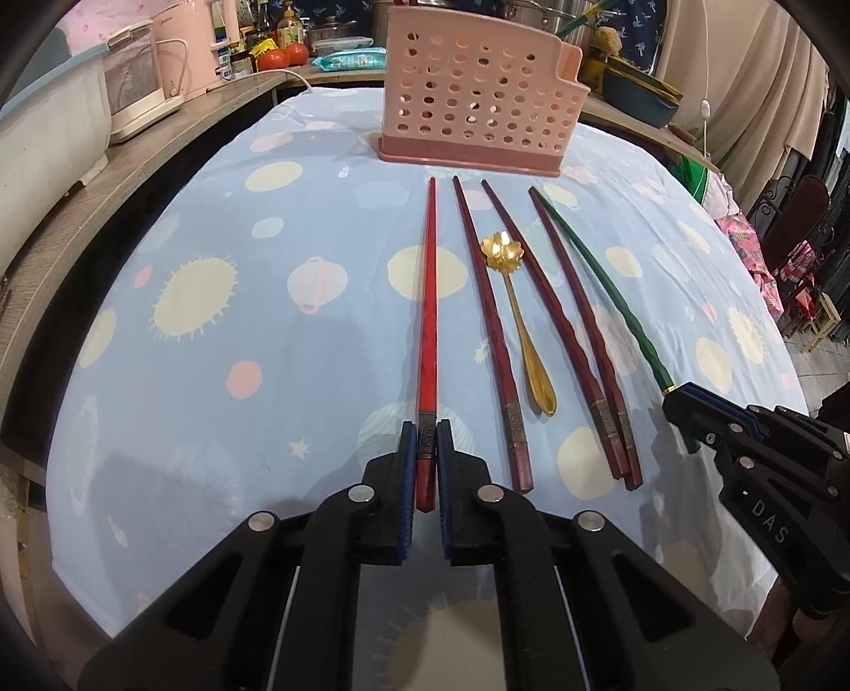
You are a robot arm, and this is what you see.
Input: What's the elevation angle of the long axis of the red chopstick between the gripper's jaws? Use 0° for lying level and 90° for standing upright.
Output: 3 deg
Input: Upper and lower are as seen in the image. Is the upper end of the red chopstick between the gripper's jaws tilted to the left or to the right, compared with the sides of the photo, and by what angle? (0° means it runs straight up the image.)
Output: 1 deg right
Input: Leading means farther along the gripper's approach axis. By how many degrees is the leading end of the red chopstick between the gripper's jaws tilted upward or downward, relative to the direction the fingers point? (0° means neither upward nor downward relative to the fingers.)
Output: 40 deg up
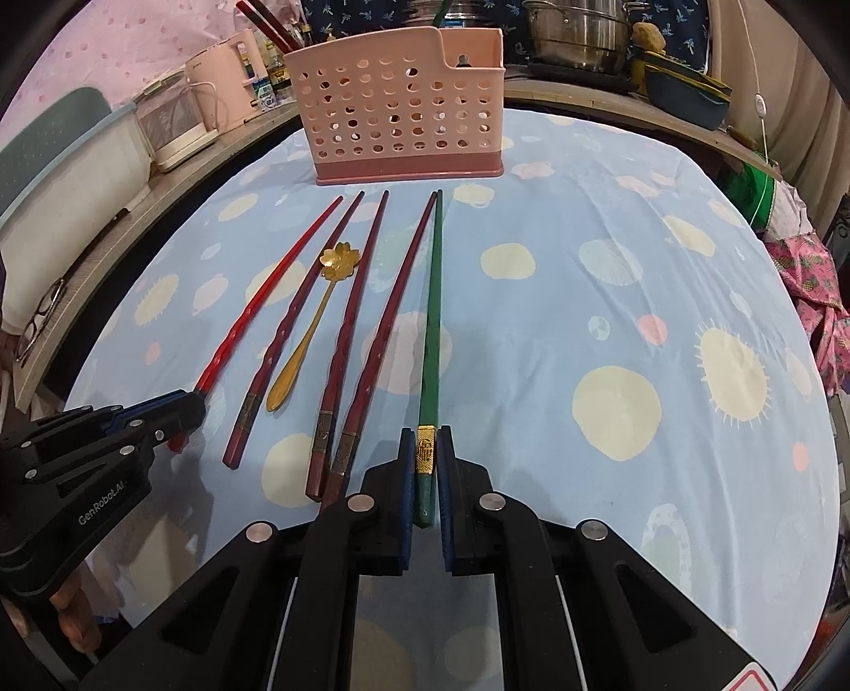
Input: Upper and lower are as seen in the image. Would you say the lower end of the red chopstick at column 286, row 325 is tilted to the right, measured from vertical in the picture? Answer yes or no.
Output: No
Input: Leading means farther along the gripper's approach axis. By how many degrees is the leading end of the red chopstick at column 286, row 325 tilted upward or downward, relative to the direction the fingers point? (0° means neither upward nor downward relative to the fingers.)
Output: 42 deg up
